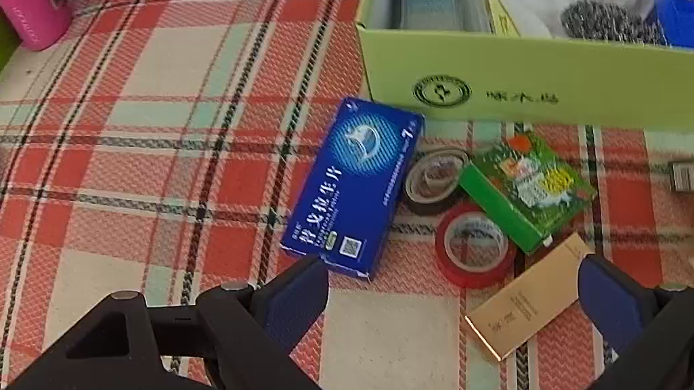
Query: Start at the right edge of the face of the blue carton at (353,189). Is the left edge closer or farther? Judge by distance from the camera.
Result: farther
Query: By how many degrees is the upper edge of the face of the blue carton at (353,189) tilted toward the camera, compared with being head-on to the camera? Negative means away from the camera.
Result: -24
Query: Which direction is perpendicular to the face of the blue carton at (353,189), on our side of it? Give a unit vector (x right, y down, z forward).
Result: (-0.15, -0.40, -0.91)
